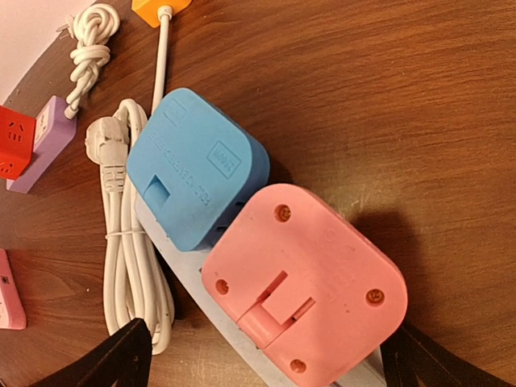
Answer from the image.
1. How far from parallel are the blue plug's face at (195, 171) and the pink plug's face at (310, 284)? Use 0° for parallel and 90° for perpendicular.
6°.
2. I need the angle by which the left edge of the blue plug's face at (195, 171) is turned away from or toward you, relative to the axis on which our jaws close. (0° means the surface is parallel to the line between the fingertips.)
Away from me by 21°.
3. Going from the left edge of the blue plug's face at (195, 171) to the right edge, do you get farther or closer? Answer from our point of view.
Closer.
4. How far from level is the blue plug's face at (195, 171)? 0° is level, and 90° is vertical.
5°.
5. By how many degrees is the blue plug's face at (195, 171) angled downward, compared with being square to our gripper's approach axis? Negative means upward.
-29
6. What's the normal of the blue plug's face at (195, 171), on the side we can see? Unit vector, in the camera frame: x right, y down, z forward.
(-0.38, -0.08, -0.92)
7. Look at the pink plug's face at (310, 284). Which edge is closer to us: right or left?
The right edge.
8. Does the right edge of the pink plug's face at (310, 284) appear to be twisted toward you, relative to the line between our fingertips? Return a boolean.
True
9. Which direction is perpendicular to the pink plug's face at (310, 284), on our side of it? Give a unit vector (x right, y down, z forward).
(-0.47, -0.08, -0.88)
